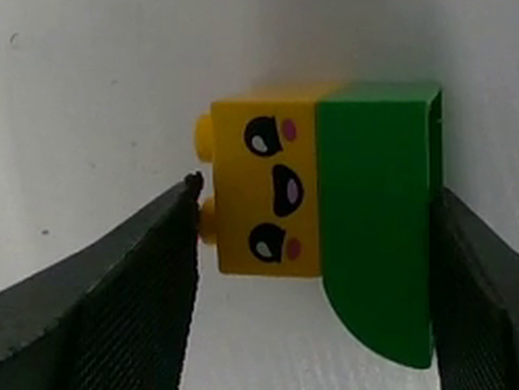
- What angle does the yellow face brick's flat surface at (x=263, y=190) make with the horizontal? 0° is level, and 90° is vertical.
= 4 degrees.
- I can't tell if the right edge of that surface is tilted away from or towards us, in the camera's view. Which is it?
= Towards.
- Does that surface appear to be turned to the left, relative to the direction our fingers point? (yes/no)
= Yes.
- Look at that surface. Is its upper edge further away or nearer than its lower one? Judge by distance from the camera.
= Nearer.
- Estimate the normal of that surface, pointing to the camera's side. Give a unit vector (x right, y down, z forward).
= [-0.33, 0.28, -0.90]
